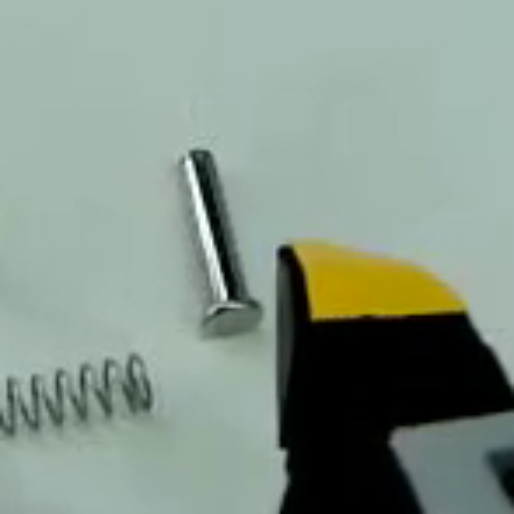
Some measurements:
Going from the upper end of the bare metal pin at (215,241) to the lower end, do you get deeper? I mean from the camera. No
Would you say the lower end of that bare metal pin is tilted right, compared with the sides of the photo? Yes
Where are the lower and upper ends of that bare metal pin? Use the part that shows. (235,333) and (194,149)
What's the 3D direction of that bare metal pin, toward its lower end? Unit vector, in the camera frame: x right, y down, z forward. x=0.22, y=0.81, z=-0.54
